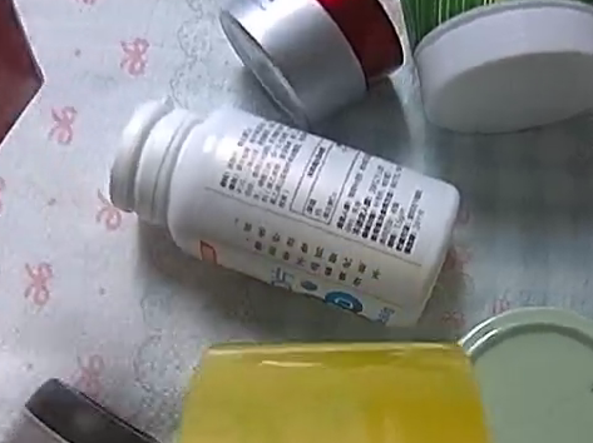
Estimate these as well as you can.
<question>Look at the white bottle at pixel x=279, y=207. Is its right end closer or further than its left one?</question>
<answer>closer</answer>
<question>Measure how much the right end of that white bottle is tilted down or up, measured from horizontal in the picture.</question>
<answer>22° down</answer>
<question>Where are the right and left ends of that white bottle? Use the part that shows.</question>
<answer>x=438, y=274 and x=118, y=144</answer>
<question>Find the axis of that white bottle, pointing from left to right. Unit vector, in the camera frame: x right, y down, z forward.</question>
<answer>[0.91, 0.38, -0.15]</answer>
